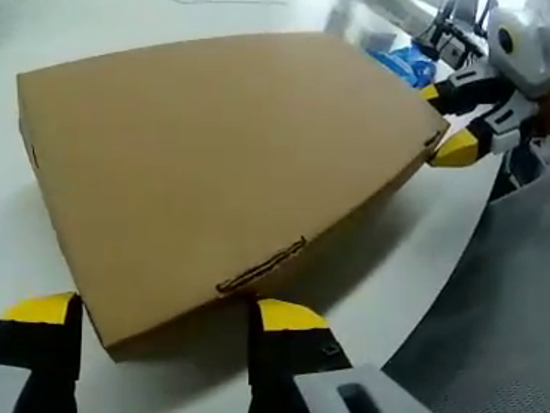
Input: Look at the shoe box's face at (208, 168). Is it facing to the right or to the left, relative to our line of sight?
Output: to the right
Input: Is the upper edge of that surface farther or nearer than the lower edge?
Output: farther
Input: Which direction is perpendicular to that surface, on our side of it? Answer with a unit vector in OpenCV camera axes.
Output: x=0.35, y=-0.55, z=-0.76
